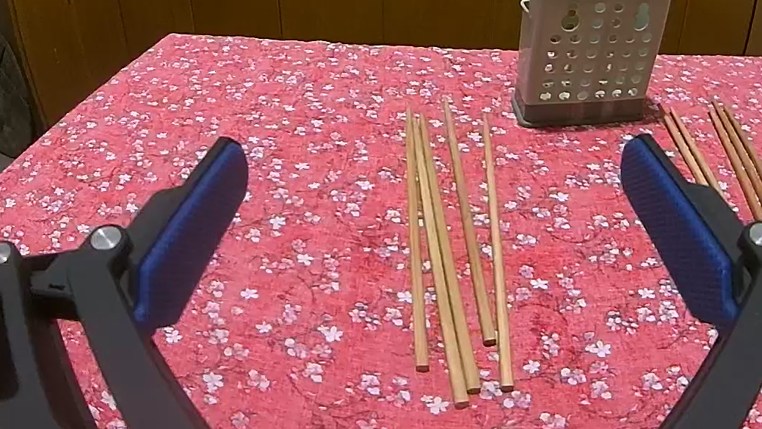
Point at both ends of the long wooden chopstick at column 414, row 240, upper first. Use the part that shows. column 409, row 107 and column 421, row 371
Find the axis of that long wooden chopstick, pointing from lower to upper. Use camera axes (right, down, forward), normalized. (0.03, -0.71, 0.71)
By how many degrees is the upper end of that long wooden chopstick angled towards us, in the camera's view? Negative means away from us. -46
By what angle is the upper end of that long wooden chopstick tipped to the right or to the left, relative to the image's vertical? to the left by 3 deg
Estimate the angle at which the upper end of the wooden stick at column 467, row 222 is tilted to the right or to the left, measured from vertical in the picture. to the left by 10 deg
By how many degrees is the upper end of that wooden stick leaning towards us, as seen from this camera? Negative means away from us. -47
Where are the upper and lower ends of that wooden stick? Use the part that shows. column 444, row 98 and column 490, row 345
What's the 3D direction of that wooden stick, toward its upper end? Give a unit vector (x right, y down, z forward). (0.03, -0.72, 0.70)
